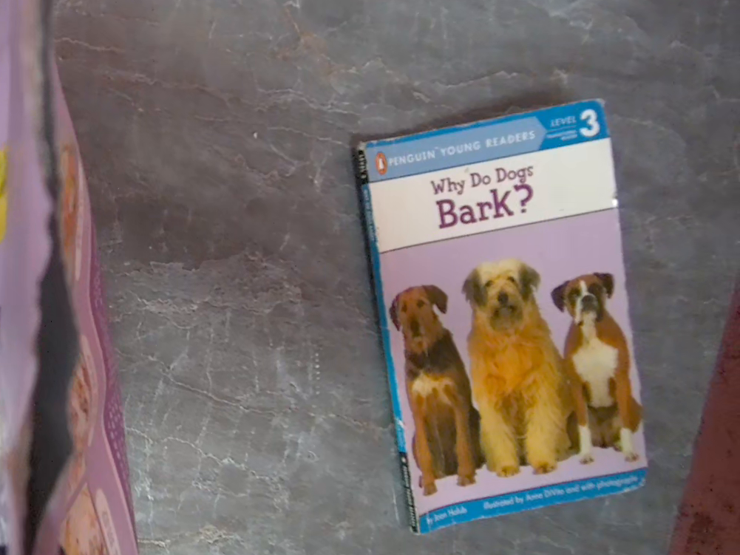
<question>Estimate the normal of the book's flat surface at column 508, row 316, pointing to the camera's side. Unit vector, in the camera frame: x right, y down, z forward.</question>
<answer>[0.56, 0.02, -0.83]</answer>
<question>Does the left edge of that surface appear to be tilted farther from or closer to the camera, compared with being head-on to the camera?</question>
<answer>Closer to the camera</answer>
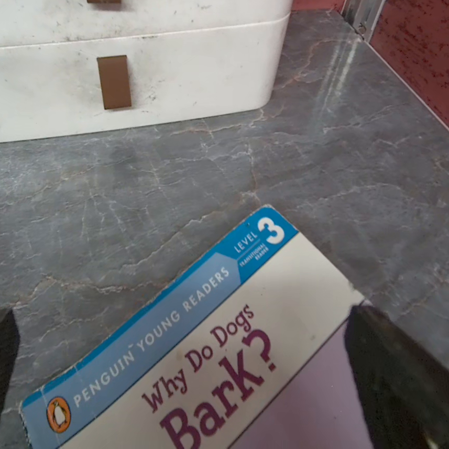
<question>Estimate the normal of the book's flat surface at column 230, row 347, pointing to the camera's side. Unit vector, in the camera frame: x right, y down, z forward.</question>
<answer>[0.01, -0.42, -0.91]</answer>
